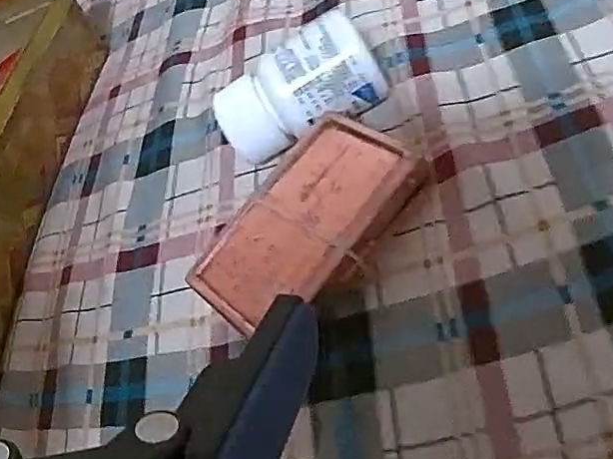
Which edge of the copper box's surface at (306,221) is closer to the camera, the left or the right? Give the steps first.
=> Normal (right, down, forward): (-0.42, -0.48, -0.77)
Result: The right edge.
